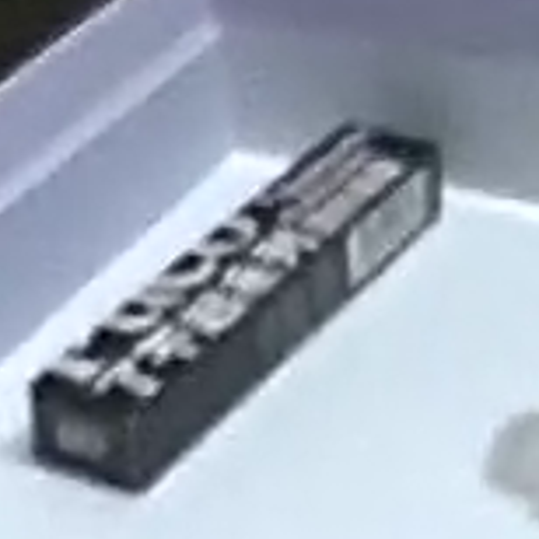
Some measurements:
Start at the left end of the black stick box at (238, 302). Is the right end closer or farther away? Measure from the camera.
Farther away.
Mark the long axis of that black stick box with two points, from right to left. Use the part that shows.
(430, 139) and (45, 467)
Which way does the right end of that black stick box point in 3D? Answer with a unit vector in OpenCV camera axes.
x=0.55, y=-0.47, z=0.69
